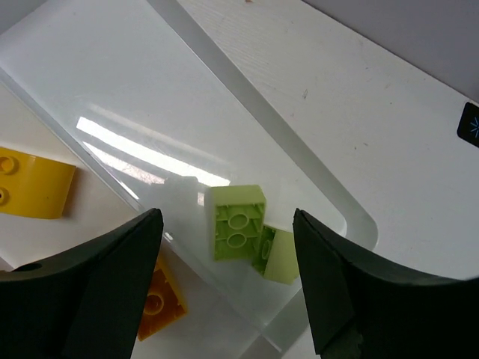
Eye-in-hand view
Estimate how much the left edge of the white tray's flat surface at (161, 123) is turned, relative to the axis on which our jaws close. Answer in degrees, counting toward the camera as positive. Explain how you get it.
Normal (right, down, forward): (0.21, -0.04, -0.98)
Line between the fingertips: (1.00, 0.01, 0.00)
Result: 12

